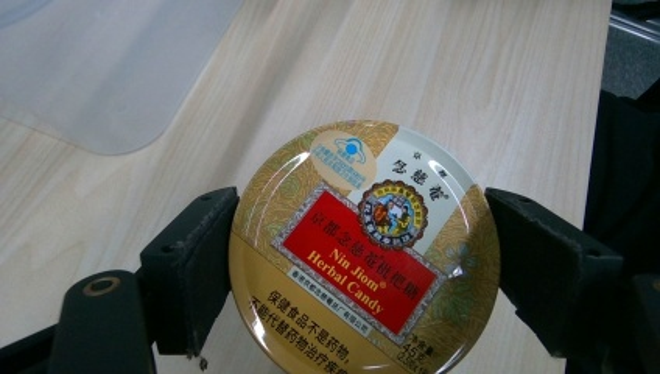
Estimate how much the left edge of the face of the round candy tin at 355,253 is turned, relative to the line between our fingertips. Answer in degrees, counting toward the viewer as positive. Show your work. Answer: Normal (right, down, forward): (0.02, -0.13, -0.99)
Line between the fingertips: (1.00, 0.00, 0.00)
Result: 1
